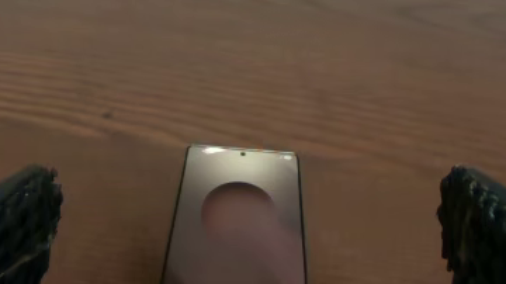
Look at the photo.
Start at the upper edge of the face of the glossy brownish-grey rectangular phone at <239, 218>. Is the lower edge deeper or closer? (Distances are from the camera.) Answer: closer
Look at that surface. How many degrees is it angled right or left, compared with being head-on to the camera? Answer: 7 degrees right
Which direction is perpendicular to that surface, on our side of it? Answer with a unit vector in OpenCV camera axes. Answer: [0.12, -0.68, -0.72]
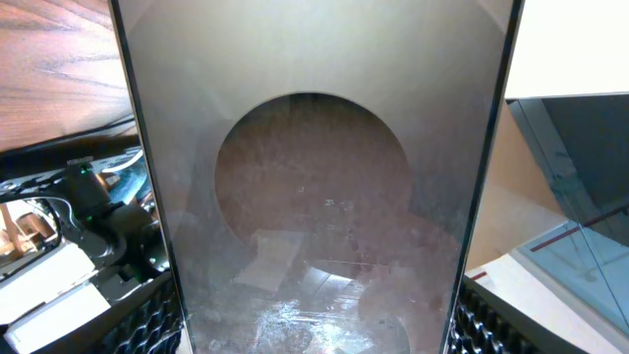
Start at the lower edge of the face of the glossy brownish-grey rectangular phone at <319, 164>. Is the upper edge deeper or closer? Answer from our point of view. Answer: closer
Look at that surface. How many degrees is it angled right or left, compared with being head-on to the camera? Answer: 2 degrees left
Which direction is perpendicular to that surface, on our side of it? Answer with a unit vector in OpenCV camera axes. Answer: [-0.06, 0.36, -0.93]
